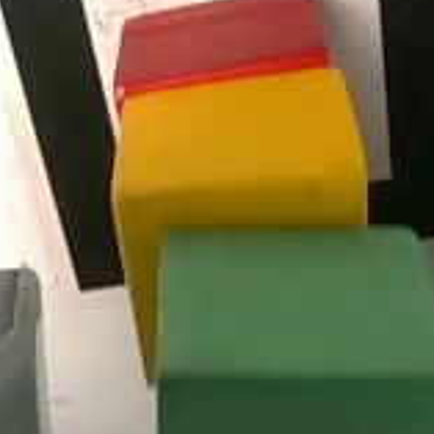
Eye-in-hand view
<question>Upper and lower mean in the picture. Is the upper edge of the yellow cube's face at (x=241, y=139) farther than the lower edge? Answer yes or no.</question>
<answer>yes</answer>
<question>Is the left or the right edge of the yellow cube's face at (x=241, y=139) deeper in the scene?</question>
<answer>left</answer>
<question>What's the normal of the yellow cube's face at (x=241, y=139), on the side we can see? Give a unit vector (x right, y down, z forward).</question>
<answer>[-0.11, -0.86, -0.49]</answer>
